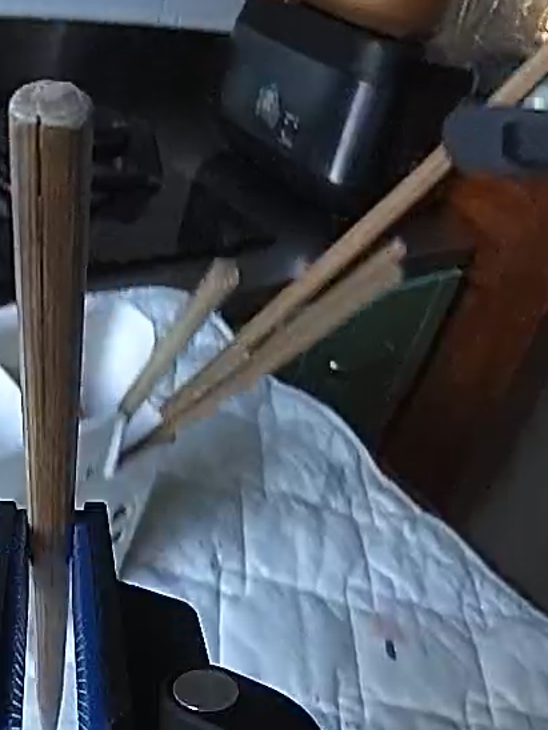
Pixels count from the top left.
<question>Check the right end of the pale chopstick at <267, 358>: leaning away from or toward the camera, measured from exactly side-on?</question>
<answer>toward the camera</answer>
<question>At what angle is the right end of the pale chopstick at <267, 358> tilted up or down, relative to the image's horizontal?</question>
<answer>up by 36 degrees</answer>
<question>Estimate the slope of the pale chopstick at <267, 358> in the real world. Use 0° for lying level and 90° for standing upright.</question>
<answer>60 degrees</answer>
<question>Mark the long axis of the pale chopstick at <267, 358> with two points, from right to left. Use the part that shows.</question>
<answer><409, 253> and <121, 460></answer>
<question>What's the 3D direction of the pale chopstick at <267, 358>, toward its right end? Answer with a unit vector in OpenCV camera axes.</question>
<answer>[0.75, -0.52, -0.41]</answer>
